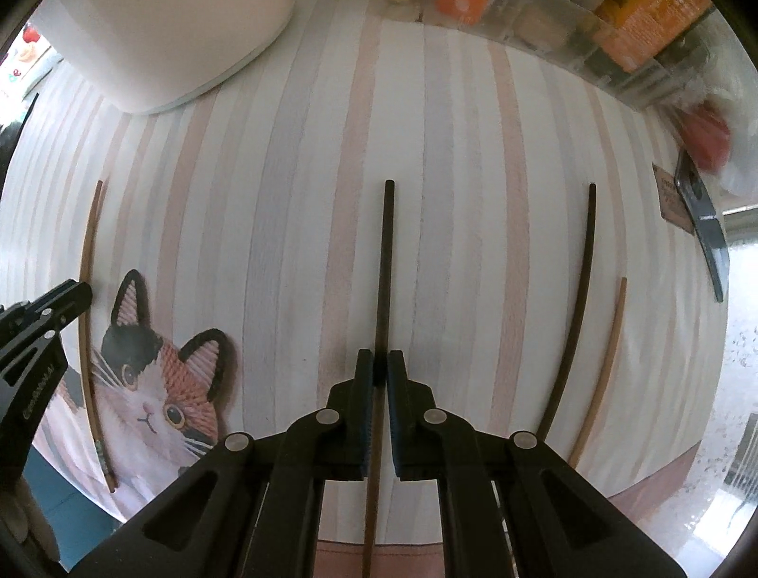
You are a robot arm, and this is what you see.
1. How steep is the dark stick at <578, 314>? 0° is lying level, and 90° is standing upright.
0 degrees
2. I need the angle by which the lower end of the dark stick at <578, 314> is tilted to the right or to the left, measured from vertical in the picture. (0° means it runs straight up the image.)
12 degrees left
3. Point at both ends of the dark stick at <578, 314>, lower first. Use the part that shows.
<538, 439> and <592, 182>
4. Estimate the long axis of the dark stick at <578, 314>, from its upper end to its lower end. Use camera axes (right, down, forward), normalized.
[-0.26, 0.96, -0.02]
